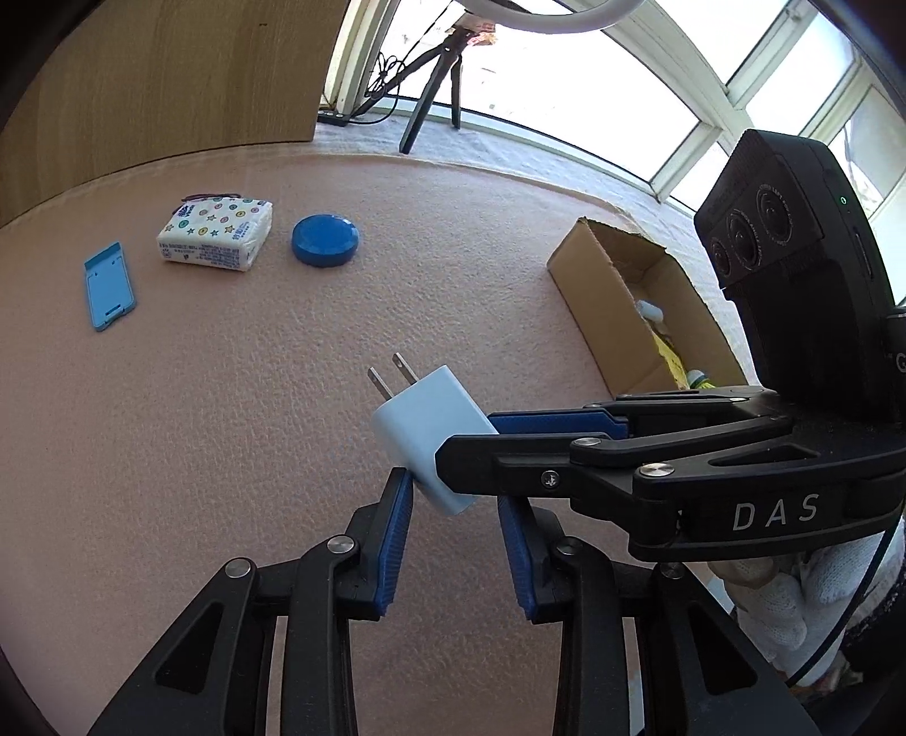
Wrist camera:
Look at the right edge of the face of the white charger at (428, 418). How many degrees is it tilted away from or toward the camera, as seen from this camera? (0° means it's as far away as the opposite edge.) 12° away
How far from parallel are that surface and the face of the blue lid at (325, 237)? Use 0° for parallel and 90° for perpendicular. 9°
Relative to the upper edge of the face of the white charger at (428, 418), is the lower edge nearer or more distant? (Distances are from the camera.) nearer
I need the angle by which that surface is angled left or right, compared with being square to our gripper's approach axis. 18° right
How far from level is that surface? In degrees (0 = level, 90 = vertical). 10°
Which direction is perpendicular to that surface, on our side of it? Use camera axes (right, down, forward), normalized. [0.26, -0.41, -0.87]
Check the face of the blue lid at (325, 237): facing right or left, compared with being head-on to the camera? right
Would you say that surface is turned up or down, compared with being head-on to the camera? up
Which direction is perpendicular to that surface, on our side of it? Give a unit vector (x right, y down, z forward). [0.37, -0.49, -0.79]
